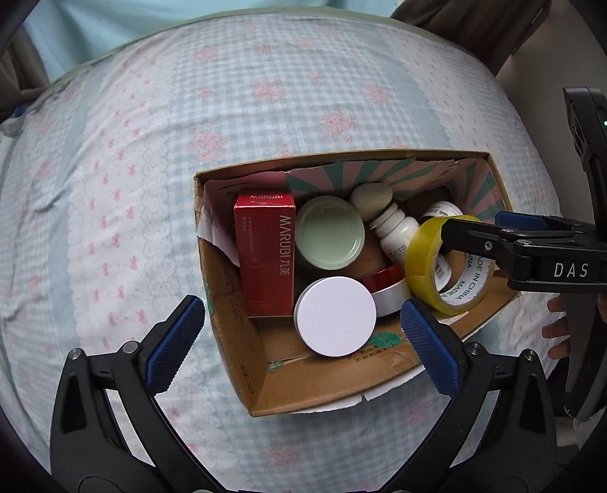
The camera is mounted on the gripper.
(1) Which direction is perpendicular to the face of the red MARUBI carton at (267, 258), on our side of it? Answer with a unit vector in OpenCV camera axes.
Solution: (0.12, 0.49, -0.87)
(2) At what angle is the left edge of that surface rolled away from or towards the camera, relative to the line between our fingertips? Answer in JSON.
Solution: {"direction": "towards", "degrees": 7}
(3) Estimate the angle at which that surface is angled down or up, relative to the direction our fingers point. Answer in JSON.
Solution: {"direction": "down", "degrees": 10}
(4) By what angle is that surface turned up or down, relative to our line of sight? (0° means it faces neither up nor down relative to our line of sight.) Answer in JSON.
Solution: {"direction": "down", "degrees": 32}
